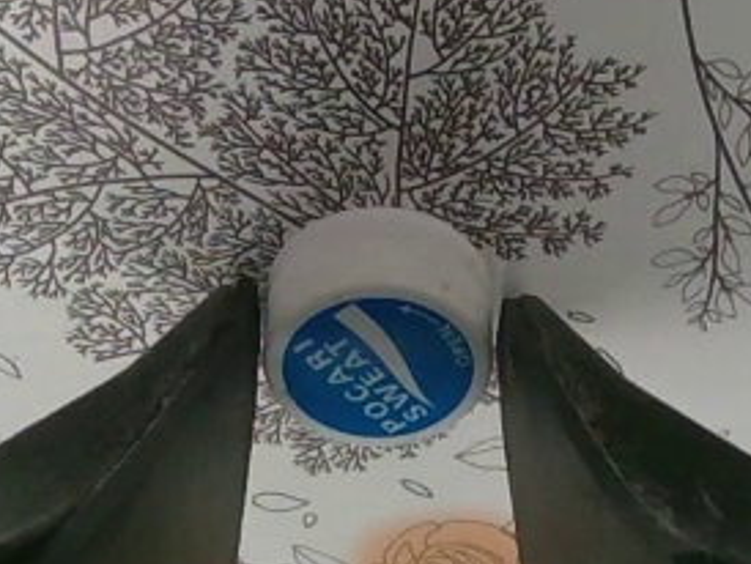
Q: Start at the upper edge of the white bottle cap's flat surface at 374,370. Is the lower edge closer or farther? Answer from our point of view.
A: farther
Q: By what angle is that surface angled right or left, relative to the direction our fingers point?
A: 0°
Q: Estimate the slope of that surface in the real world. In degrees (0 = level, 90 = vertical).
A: 1°
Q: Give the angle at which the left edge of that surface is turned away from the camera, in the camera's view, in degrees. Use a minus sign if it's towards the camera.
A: 2
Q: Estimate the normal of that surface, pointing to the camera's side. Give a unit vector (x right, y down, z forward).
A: (-0.02, 0.63, -0.78)
